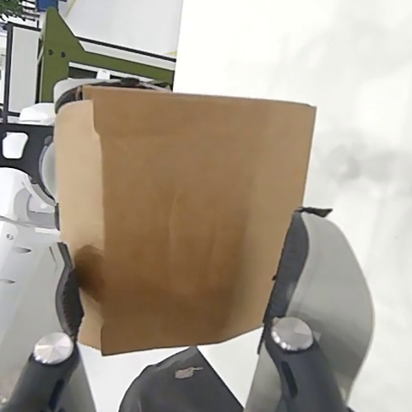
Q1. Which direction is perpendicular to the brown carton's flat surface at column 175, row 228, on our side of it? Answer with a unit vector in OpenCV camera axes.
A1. x=0.30, y=0.16, z=-0.94

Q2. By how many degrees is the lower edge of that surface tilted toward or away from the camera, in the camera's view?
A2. 12 degrees away.

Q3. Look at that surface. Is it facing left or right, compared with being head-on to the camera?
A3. Right.

